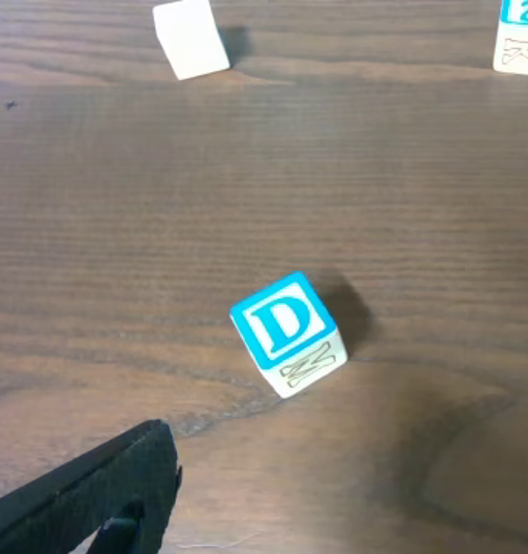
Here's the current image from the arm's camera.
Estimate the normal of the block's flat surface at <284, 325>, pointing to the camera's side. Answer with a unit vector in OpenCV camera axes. [-0.25, -0.50, -0.83]
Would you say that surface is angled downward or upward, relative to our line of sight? Up
